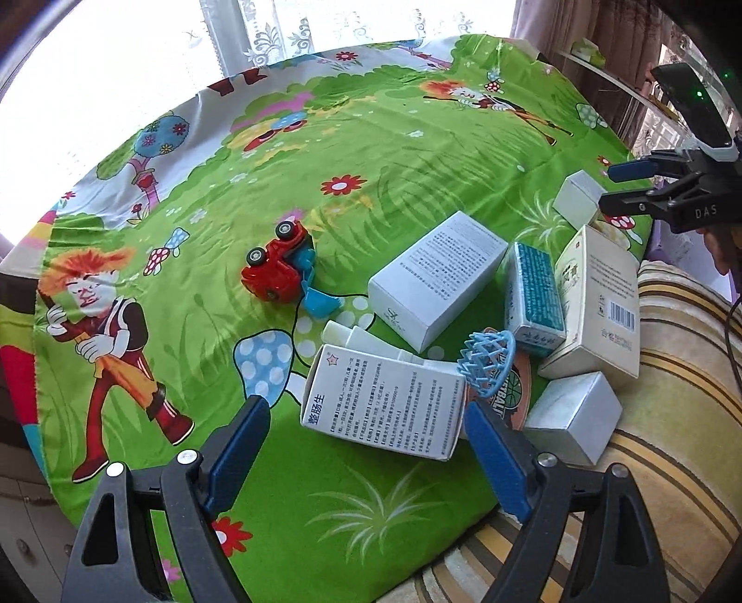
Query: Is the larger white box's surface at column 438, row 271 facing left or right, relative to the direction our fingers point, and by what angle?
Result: Left by 5 deg.
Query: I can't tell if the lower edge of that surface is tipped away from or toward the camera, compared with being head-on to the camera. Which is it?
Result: Toward.
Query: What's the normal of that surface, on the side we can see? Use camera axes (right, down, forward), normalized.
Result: (-0.03, -0.51, -0.86)
